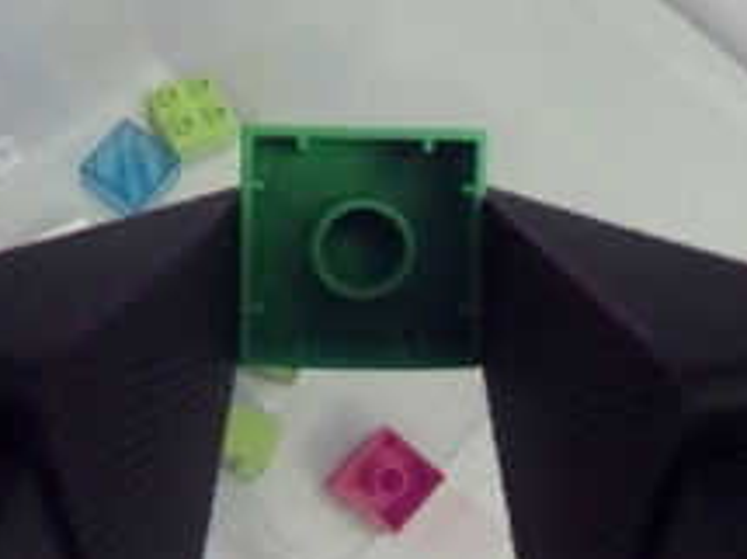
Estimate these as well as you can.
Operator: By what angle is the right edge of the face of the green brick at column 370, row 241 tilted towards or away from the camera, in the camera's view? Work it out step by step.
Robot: Normal (right, down, forward): x=0.02, y=0.18, z=-0.98
Result: away from the camera by 1°
